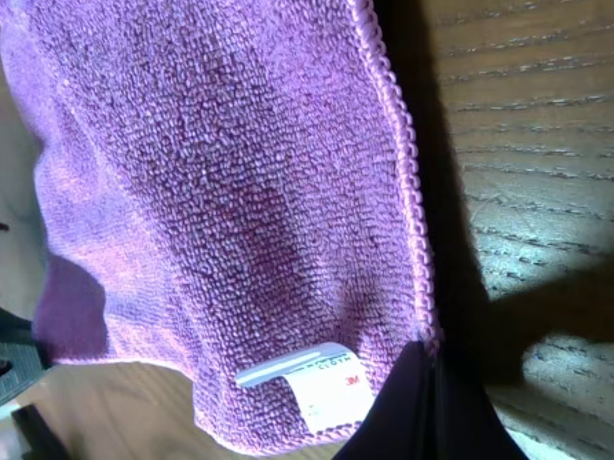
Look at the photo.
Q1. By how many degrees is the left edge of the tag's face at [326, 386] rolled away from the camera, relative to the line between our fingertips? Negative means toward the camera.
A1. 19

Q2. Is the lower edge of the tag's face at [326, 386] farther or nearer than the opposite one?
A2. farther

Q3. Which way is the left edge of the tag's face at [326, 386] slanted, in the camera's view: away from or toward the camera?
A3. away

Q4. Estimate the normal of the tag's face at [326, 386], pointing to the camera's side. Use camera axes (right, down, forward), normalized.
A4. [-0.56, 0.26, -0.78]

